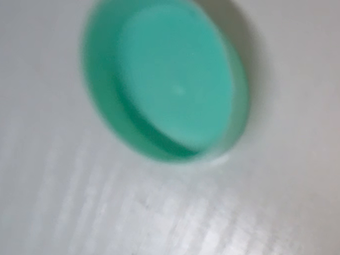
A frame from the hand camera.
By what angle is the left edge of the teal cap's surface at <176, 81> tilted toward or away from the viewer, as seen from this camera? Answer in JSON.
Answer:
{"direction": "away", "degrees": 27}
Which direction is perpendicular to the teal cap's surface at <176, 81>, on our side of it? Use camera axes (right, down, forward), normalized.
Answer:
(-0.48, -0.04, -0.88)
